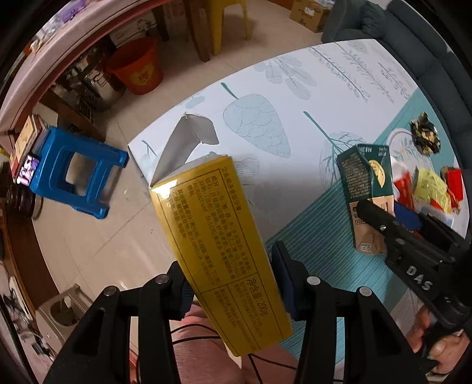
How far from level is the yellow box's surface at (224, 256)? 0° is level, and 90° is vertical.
9°.
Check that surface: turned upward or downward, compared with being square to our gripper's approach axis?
Upward.
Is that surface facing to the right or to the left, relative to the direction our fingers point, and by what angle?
To the right by 2°.
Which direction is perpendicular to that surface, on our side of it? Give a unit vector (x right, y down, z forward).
[0.05, 0.00, -1.00]
